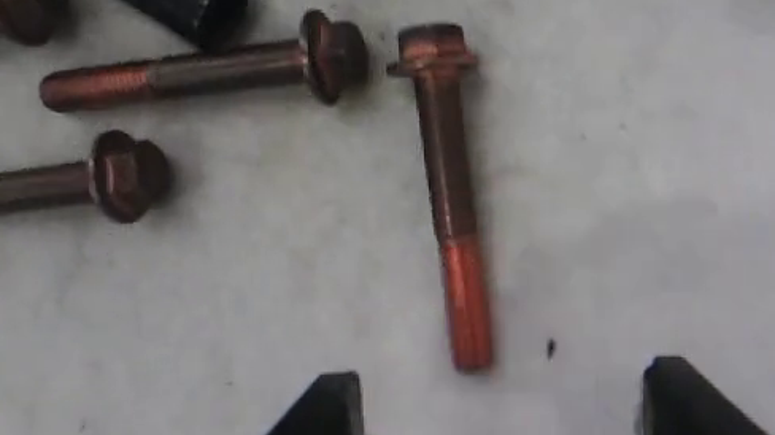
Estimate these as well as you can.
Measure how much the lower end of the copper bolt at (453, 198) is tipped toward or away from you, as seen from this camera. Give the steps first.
Ends: lower (476, 372); upper (431, 24)
Axis, upper to lower (right, down, forward): (0.14, 0.99, 0.10)
Result: Away by 5 degrees.
